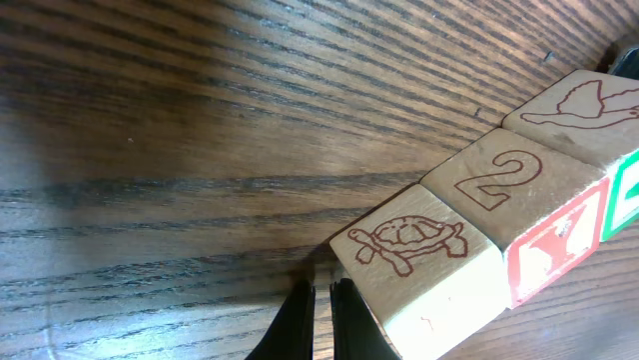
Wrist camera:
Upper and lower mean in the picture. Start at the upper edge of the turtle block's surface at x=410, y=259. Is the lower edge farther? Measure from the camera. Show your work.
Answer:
Normal (right, down, forward): [-0.35, -0.68, -0.64]
Result: no
